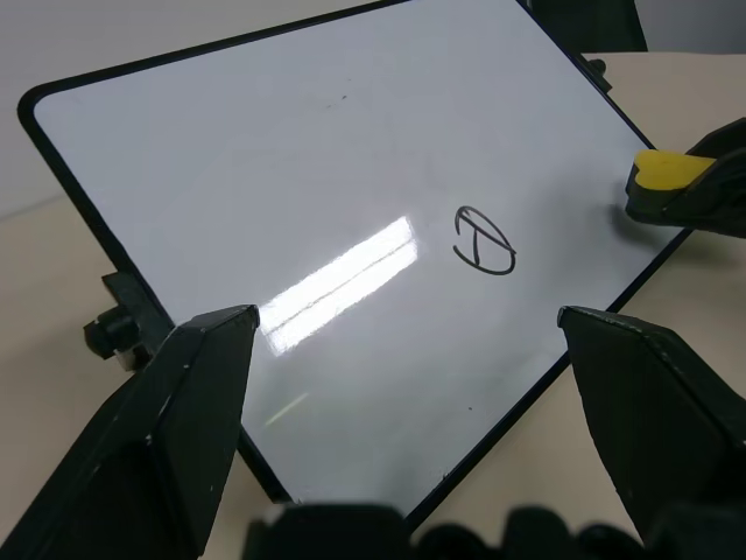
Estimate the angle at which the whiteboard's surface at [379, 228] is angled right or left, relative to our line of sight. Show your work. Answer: Normal (right, down, forward): [0.32, -0.39, -0.86]
Result: Right by 22 deg
